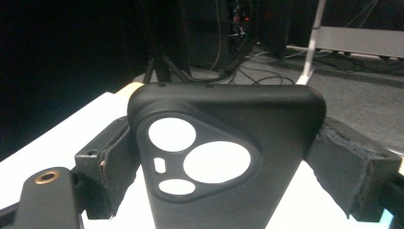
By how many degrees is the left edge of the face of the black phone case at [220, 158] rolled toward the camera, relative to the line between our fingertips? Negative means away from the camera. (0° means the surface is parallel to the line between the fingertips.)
3
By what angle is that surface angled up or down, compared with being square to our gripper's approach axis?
down by 12 deg
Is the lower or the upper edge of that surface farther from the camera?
the lower edge
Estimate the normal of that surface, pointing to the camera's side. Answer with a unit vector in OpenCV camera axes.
x=0.05, y=0.51, z=-0.86
